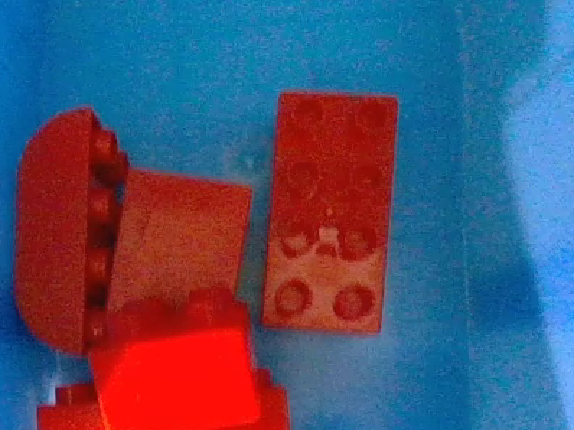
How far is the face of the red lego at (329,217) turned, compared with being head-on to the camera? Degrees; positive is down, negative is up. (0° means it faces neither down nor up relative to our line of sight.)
-11

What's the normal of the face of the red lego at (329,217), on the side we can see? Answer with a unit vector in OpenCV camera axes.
[0.07, -0.20, -0.98]

